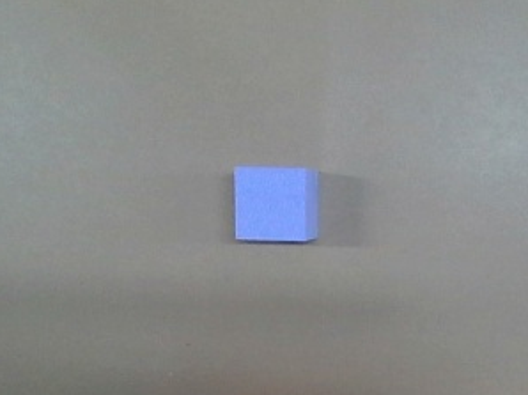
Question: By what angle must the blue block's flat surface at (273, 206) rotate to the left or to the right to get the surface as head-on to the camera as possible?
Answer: turn it 10° right

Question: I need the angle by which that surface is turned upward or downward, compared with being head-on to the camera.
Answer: 1° down

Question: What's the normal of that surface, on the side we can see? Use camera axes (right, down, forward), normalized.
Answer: [-0.19, 0.01, -0.98]

